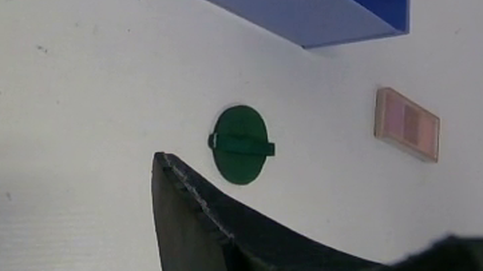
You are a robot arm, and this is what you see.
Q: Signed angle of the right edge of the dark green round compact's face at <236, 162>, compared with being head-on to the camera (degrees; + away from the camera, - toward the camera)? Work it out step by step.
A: Normal (right, down, forward): [0.76, -0.03, -0.65]
Result: 49
